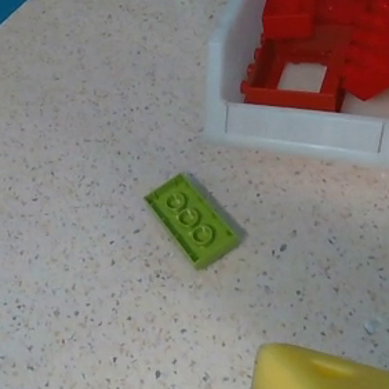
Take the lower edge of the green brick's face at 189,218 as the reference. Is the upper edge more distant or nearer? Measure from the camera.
More distant
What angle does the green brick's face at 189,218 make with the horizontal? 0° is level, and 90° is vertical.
3°
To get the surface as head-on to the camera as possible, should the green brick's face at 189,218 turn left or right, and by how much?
Turn it right by 17°
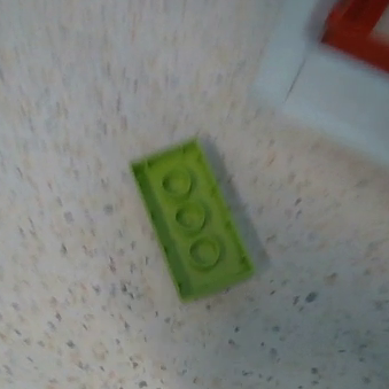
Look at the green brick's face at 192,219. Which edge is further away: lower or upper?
Upper
